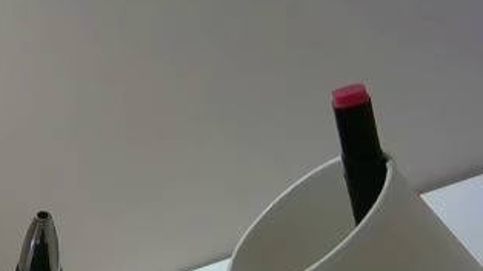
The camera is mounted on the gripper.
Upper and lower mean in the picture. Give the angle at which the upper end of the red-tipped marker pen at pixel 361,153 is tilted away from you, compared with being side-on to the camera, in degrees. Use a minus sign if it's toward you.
-22
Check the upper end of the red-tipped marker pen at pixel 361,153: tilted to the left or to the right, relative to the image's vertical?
to the left
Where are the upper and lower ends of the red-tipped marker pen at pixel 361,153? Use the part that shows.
350,85 and 371,221
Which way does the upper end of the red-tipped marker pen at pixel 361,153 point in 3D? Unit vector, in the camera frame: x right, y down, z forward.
[-0.21, -0.93, -0.31]
